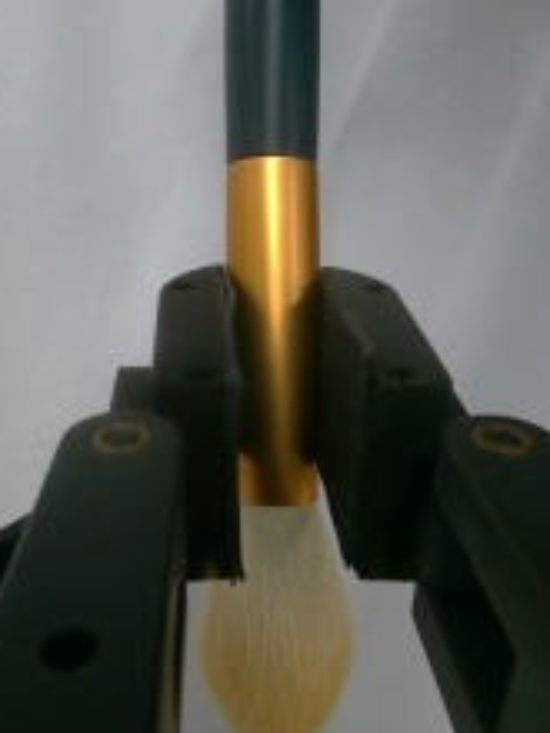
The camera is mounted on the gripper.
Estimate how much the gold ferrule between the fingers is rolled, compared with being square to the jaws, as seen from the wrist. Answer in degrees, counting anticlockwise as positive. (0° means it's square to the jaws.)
1
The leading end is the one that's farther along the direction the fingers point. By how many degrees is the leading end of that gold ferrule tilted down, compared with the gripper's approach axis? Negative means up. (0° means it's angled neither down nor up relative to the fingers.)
-75
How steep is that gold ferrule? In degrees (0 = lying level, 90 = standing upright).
3 degrees
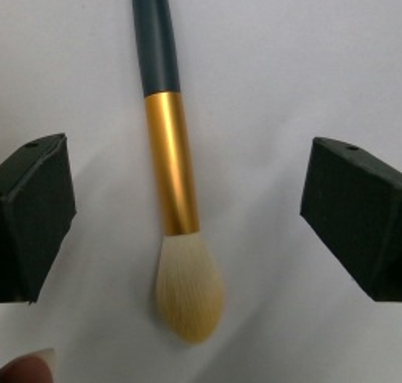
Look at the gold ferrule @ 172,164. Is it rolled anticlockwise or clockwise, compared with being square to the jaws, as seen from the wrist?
anticlockwise
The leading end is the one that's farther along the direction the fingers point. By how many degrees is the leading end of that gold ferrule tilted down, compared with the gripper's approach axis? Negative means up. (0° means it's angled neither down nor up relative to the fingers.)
-73
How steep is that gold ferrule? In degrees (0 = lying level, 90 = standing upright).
1 degree
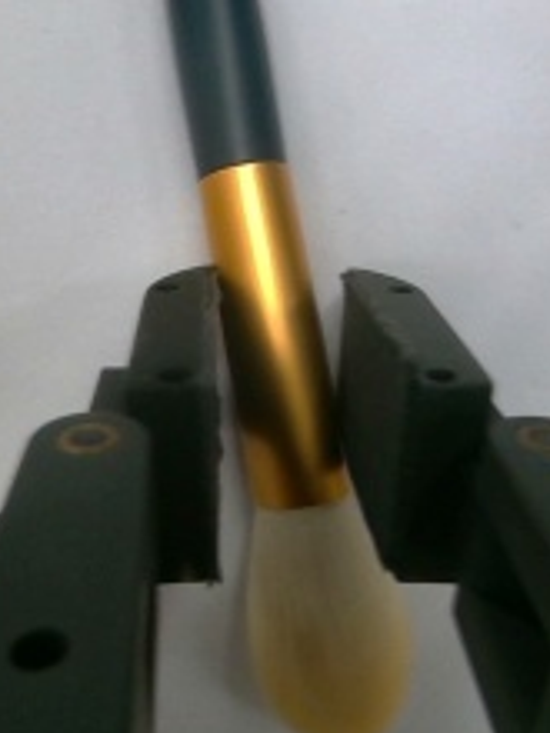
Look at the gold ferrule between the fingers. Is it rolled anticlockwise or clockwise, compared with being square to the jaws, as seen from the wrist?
anticlockwise
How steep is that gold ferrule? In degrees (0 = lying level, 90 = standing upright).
2 degrees
